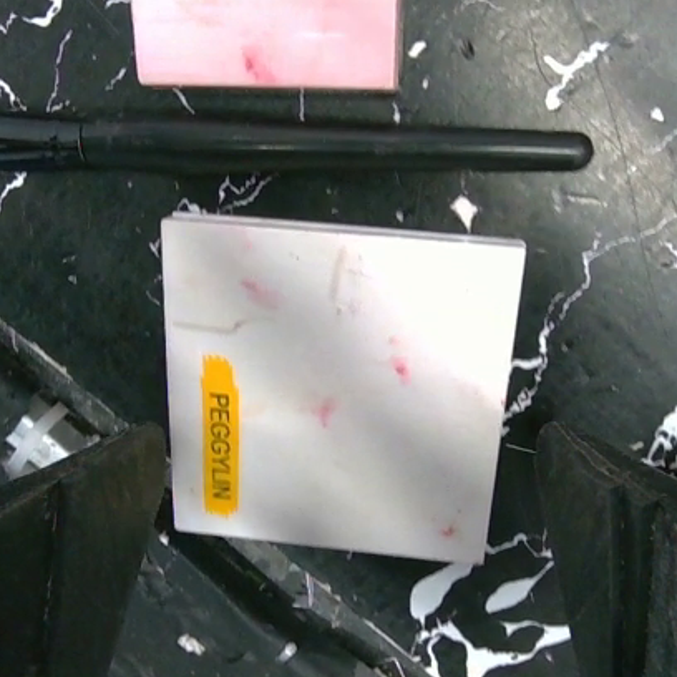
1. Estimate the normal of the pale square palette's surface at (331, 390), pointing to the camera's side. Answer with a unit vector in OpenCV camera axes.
(-0.15, 0.27, -0.95)
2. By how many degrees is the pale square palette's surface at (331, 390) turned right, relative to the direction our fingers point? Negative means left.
-7
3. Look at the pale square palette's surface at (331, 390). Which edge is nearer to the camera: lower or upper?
Upper.
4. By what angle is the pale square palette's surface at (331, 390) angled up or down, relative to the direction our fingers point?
32° up.
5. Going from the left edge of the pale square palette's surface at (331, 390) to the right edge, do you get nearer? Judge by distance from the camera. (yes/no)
Yes.
